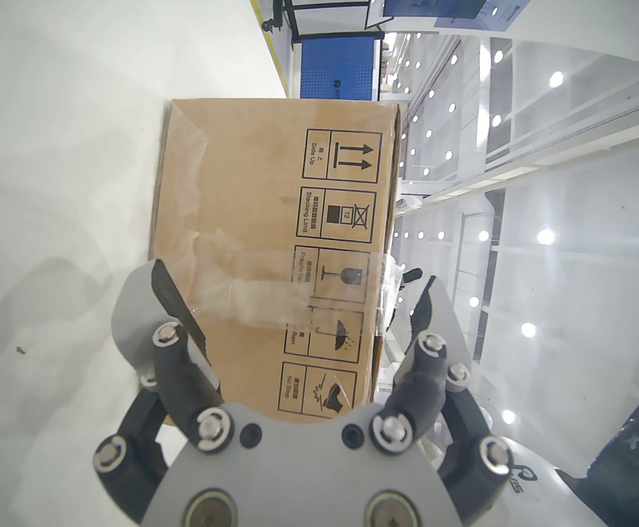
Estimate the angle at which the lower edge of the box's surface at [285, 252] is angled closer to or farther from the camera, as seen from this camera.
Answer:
3 degrees closer
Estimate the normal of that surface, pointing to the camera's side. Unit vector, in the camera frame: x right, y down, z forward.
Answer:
(-0.02, -0.01, -1.00)
